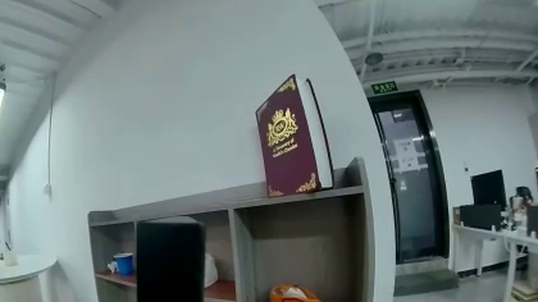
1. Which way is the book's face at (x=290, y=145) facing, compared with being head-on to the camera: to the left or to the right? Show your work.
Normal (right, down, forward): (-0.81, -0.05, -0.58)
Result: to the left
